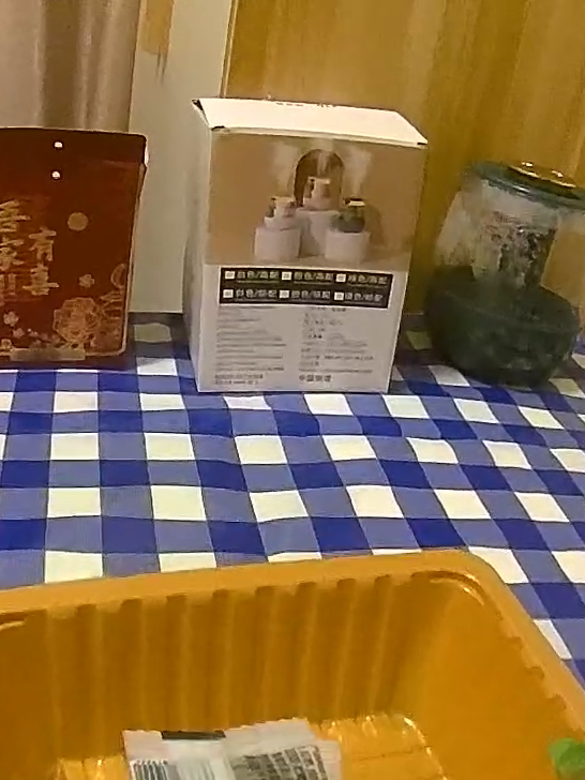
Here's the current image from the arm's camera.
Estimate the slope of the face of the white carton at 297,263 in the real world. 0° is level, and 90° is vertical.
89°
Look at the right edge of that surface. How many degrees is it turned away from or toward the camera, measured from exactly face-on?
12° away
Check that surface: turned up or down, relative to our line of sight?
Down
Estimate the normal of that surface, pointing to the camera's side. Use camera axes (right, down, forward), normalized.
(0.19, 0.46, -0.87)
